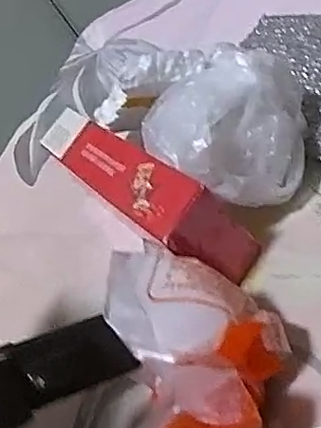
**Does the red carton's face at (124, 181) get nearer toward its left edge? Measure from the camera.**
Nope

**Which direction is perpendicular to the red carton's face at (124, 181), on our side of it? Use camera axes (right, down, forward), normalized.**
[-0.65, -0.47, -0.60]

